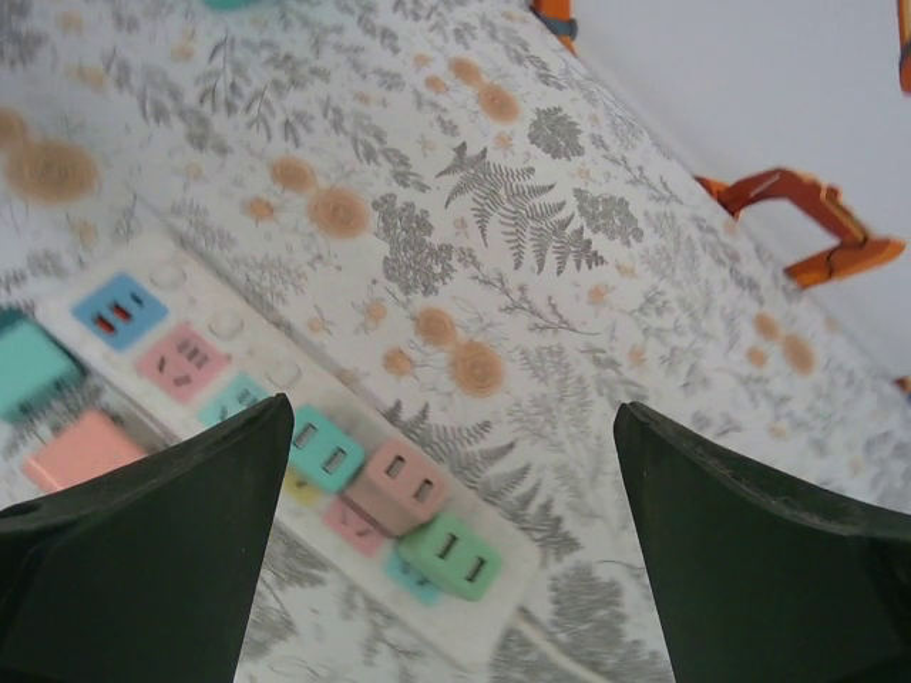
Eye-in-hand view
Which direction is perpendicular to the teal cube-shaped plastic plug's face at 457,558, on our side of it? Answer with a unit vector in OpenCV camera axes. (0.38, -0.33, -0.87)
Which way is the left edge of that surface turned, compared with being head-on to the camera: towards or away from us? Towards
